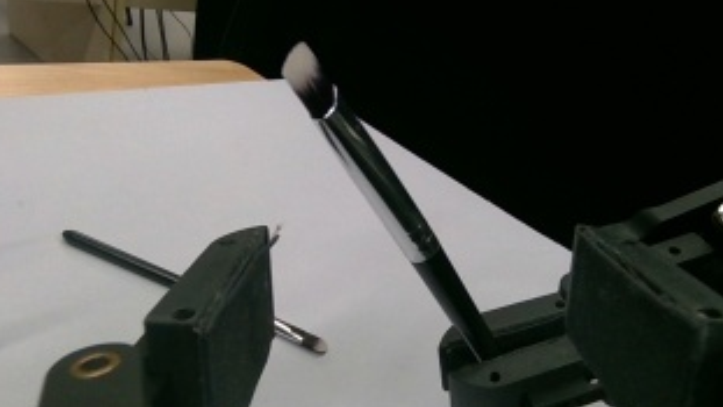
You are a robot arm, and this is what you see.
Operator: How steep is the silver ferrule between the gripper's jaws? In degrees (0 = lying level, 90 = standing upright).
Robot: 42 degrees
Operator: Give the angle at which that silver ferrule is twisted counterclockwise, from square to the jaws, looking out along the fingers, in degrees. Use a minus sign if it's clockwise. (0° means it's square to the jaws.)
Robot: 31
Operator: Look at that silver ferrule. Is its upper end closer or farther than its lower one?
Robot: Closer
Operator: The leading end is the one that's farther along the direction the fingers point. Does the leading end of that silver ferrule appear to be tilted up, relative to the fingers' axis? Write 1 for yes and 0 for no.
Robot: 0
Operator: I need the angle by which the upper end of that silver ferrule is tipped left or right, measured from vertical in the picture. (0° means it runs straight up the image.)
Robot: Left by 34 degrees
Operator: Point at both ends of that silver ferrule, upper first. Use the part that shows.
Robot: 325,101 and 429,257
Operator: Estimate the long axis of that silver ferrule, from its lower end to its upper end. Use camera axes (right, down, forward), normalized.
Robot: x=-0.47, y=-0.64, z=-0.60
